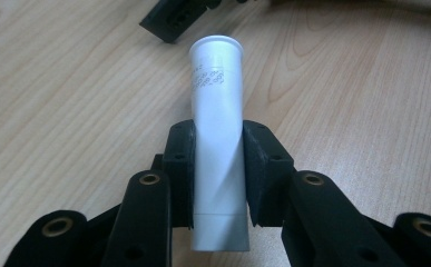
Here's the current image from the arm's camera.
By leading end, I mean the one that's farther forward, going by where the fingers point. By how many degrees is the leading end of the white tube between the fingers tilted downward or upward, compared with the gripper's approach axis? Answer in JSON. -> {"direction": "up", "degrees": 54}
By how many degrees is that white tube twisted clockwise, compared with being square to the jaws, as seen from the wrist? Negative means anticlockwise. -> 0
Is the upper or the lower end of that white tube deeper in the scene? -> upper
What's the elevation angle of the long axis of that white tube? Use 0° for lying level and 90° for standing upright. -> 9°
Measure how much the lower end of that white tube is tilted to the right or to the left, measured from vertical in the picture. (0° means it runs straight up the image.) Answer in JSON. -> {"direction": "right", "degrees": 1}
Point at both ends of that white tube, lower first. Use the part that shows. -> (x=220, y=251) and (x=215, y=35)
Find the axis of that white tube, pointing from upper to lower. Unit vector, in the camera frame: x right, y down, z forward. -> (0.02, 0.95, -0.31)
